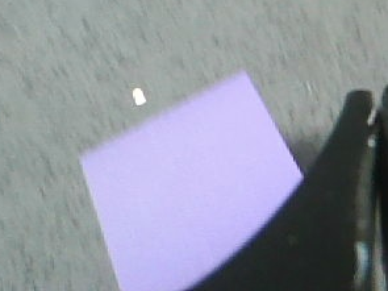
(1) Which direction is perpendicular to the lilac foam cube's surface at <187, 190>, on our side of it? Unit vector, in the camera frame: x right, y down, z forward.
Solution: (-0.25, -0.45, -0.86)
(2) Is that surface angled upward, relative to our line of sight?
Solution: Yes
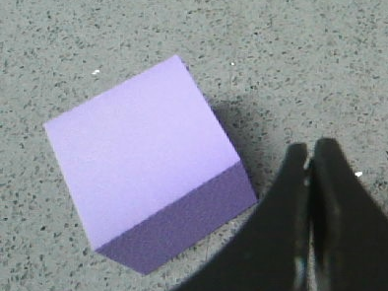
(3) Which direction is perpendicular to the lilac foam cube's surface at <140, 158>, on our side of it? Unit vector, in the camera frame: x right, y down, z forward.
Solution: (-0.21, -0.36, -0.91)
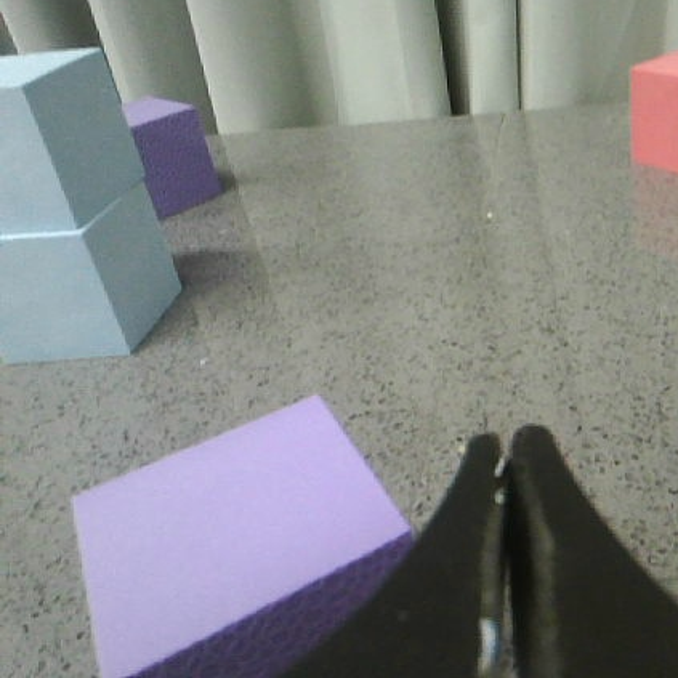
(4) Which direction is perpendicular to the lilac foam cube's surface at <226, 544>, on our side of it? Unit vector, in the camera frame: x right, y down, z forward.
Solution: (-0.19, -0.84, -0.51)
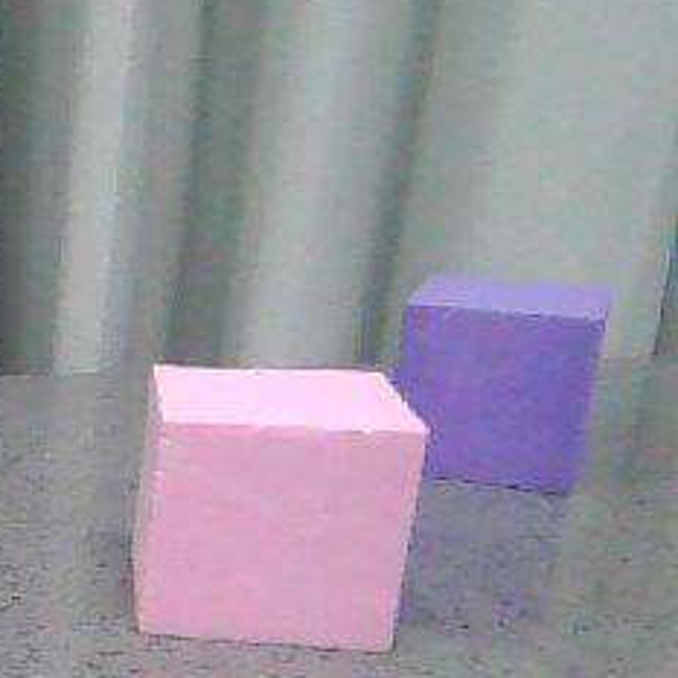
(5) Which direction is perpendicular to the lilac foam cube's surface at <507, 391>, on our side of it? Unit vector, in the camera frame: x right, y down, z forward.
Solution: (-0.20, 0.19, -0.96)
